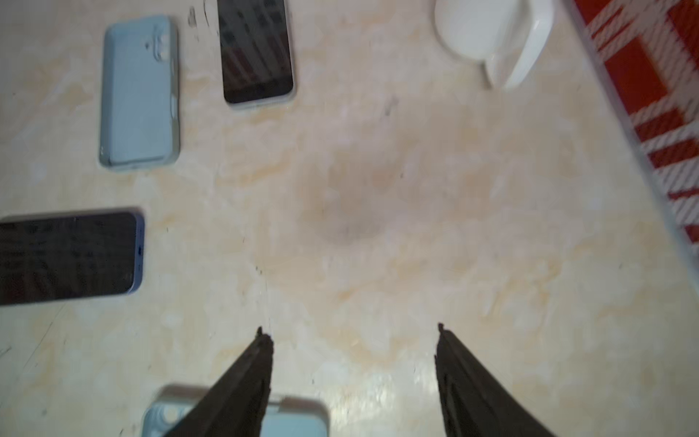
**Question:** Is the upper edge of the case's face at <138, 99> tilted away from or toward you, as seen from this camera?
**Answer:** away from me

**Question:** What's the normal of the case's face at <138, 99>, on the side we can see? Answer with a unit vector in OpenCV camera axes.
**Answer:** x=-0.04, y=-0.14, z=-0.99

